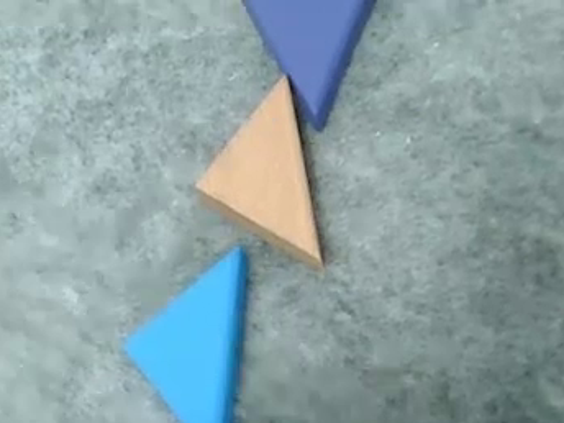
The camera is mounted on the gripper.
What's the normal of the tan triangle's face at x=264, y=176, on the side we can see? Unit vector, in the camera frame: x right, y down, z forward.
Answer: [-0.26, -0.41, -0.88]
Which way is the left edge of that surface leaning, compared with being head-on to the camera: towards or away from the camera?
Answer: away
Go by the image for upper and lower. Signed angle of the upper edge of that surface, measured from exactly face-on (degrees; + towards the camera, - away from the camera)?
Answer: -28
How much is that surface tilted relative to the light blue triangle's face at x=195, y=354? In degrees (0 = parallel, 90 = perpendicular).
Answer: 1 degree
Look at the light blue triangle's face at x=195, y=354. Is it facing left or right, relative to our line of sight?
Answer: left
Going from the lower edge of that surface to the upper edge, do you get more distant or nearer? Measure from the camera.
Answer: more distant
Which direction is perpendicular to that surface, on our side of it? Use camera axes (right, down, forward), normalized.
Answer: [-0.27, -0.42, -0.86]
